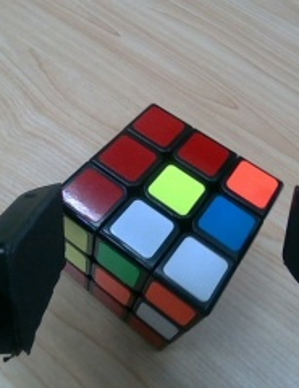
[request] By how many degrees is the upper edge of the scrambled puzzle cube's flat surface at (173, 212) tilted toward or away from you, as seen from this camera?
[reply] away by 29°
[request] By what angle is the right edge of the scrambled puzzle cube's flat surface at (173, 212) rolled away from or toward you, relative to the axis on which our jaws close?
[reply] away by 5°
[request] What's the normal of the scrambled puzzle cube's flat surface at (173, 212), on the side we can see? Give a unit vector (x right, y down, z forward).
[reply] x=0.11, y=-0.52, z=-0.85
